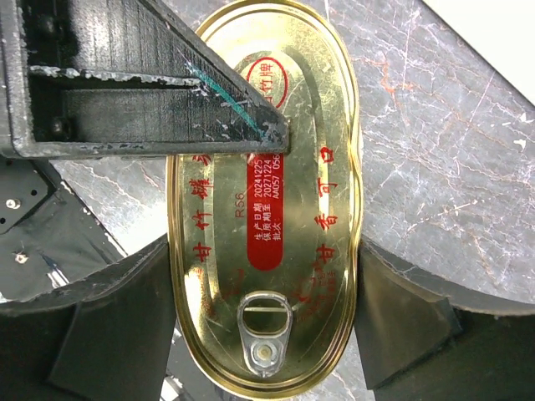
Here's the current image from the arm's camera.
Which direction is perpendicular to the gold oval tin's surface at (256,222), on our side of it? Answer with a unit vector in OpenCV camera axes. x=-0.06, y=0.02, z=-1.00
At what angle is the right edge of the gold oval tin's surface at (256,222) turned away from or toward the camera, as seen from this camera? toward the camera by 6°
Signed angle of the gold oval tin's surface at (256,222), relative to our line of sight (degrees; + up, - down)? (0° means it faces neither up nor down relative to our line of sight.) -5
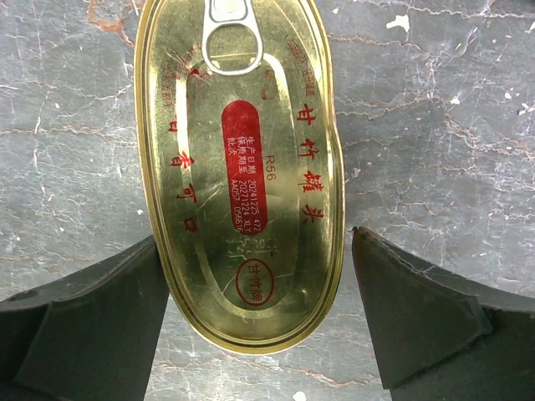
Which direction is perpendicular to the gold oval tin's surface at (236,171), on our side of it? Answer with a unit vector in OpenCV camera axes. x=0.02, y=0.15, z=-0.99
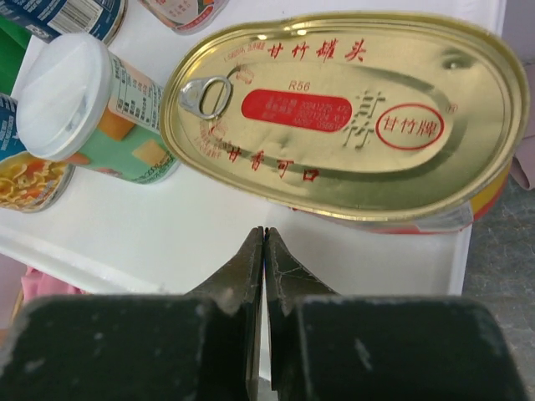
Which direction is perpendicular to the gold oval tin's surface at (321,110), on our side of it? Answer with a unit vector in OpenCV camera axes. x=-0.47, y=-0.25, z=-0.84
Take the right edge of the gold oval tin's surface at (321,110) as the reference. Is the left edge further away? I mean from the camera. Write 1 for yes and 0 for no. 1
